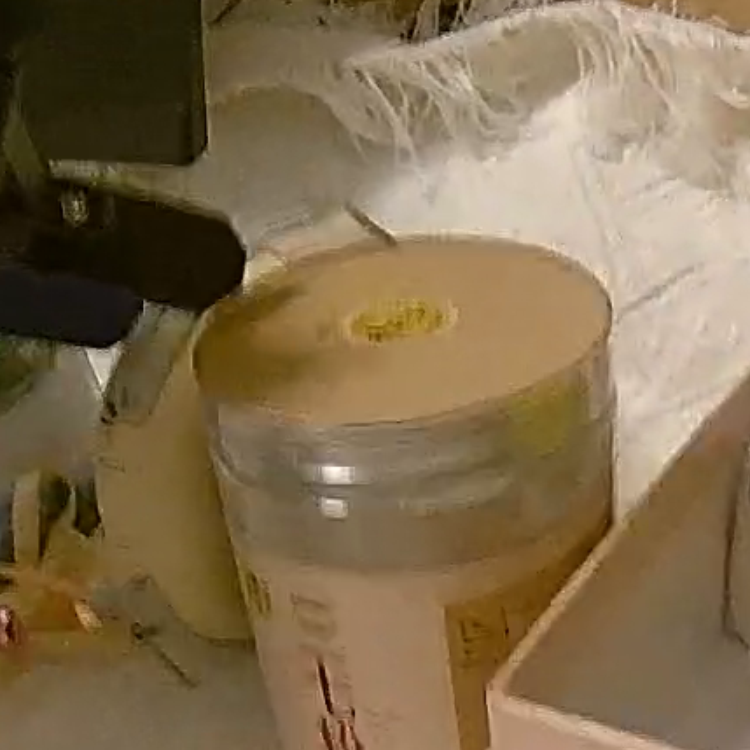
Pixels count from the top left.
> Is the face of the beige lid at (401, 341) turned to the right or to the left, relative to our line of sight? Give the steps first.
Normal (right, down, forward): [-0.14, -0.81, -0.57]
Result: To the left.
